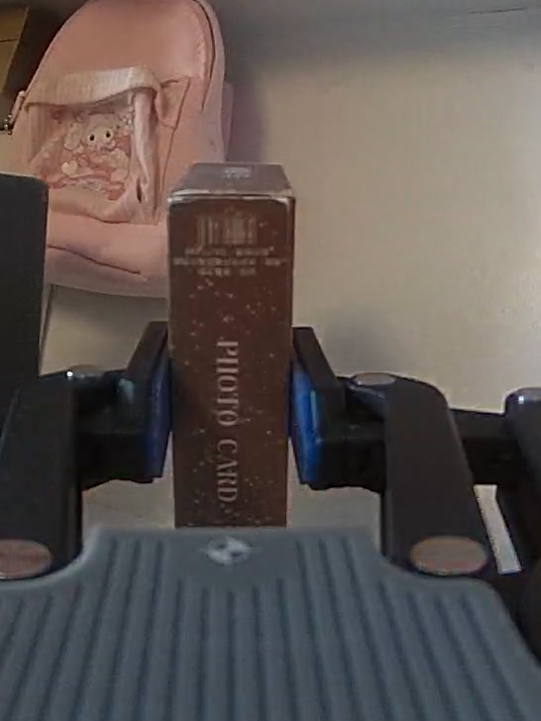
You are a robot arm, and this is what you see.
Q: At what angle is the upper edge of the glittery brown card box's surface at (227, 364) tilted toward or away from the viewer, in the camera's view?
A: 22 degrees toward
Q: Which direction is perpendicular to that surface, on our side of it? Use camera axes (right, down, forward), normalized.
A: [0.05, 0.36, -0.93]
